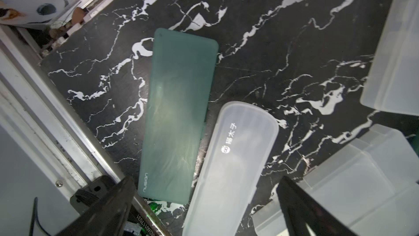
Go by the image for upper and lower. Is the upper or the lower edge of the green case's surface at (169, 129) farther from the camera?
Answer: Lower.
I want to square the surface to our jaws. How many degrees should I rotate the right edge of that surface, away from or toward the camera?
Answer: Turn it toward the camera by 2°.
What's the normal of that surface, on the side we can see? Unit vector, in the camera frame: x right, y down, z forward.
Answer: x=0.06, y=0.32, z=-0.95
